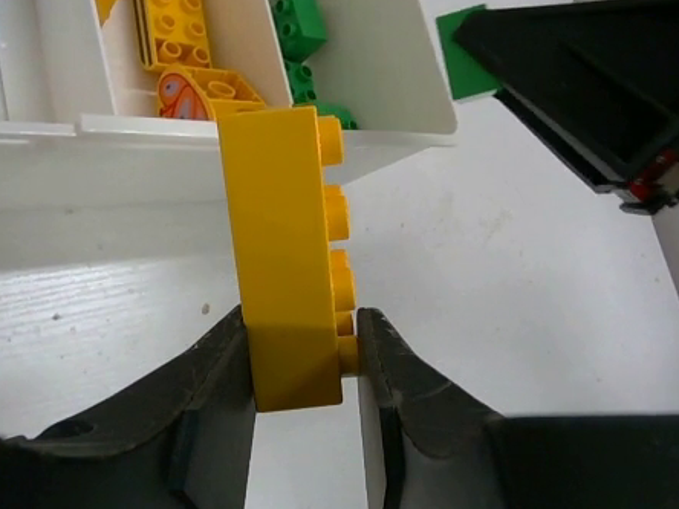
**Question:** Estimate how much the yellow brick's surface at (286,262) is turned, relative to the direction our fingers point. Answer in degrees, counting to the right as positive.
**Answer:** 1

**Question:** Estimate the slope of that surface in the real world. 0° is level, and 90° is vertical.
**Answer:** 49 degrees

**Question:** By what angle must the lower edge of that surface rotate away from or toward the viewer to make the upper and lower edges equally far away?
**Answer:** turn it toward the viewer by 16 degrees

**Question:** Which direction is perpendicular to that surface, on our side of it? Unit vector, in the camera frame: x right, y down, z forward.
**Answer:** [0.01, 0.27, -0.96]

